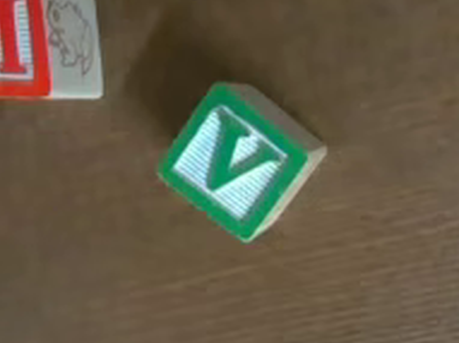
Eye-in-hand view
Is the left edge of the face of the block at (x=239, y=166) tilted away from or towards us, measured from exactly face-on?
away
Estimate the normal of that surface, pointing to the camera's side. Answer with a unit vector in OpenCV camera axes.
[-0.28, 0.11, -0.96]
